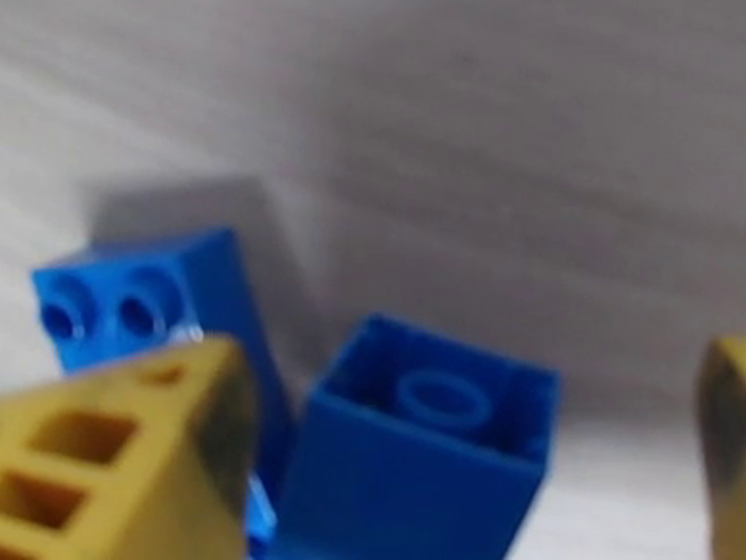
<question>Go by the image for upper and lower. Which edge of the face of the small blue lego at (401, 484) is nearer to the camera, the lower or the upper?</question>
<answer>the upper edge</answer>
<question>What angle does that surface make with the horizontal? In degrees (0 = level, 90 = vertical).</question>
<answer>4 degrees</answer>
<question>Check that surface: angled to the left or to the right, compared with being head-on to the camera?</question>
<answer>to the left</answer>
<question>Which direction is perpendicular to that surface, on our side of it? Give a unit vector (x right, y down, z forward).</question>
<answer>x=-0.25, y=0.27, z=-0.93</answer>
